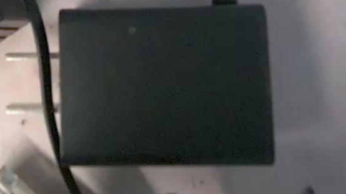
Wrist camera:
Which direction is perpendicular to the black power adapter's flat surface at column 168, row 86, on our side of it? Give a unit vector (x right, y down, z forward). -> x=0.11, y=0.15, z=-0.98
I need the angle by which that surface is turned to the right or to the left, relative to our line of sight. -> 6 degrees to the right
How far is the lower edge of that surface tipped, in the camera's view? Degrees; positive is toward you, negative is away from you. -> -8
